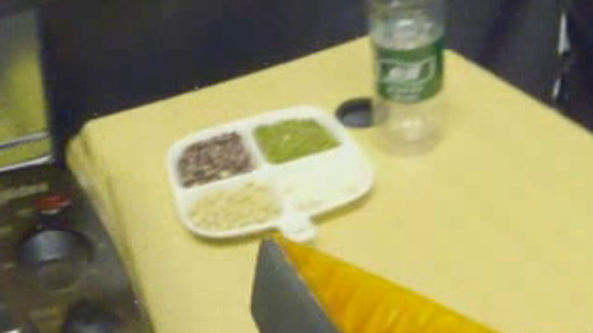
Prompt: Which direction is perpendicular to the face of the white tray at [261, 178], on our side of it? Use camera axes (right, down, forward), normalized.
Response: [-0.10, -0.75, -0.65]

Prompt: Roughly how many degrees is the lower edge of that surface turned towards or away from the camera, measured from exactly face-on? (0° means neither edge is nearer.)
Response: 48° towards.

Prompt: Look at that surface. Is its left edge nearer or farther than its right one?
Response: Farther.

